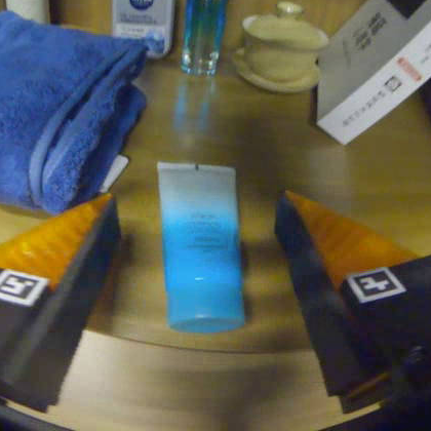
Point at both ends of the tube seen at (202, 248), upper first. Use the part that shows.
(201, 161) and (204, 332)
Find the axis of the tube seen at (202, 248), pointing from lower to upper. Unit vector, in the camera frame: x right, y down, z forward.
[-0.04, -0.79, 0.62]
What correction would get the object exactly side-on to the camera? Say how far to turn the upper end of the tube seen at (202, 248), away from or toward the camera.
turn it toward the camera by 35°
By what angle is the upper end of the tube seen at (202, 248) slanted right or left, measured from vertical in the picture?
left by 1°
